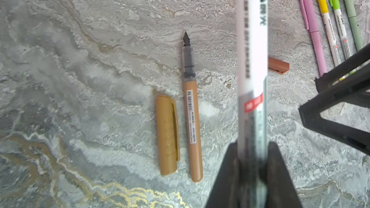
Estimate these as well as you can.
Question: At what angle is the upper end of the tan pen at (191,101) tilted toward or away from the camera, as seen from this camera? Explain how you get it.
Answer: Ends: upper (186,32); lower (197,181)
Axis, lower to upper (right, down, forward): x=-0.12, y=-0.99, z=-0.08
Result: 5° toward

